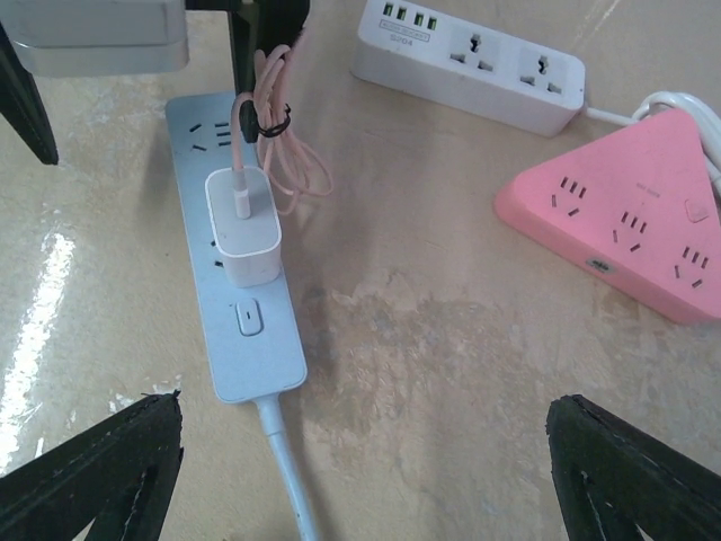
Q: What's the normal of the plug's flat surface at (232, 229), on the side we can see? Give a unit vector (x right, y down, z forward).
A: [0.17, -0.32, -0.93]
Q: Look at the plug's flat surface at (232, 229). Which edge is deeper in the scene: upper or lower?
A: the upper edge
